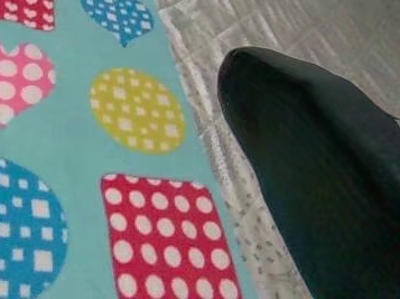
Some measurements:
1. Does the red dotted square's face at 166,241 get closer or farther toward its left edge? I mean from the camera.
closer
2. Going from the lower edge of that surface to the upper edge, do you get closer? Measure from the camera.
no
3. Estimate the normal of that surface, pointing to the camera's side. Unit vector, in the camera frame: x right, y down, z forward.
[0.52, -0.55, -0.65]
